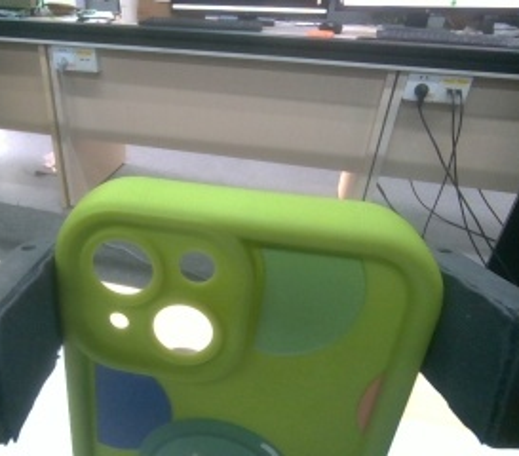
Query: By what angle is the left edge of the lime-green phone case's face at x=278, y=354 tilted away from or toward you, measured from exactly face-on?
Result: 4° toward
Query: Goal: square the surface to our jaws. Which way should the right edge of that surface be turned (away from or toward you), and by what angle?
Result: Turn it 7° away from me
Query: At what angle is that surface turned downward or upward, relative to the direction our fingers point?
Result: 0°
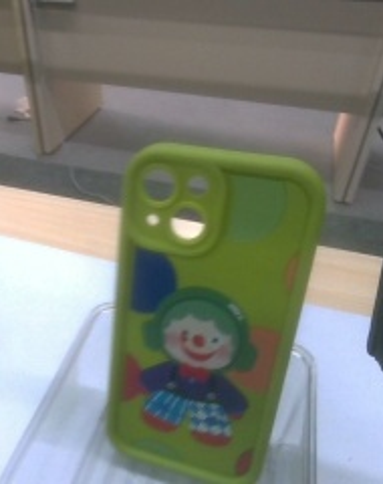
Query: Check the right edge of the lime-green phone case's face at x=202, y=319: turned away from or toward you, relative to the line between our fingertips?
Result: Toward
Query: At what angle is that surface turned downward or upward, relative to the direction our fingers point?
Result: 1° down
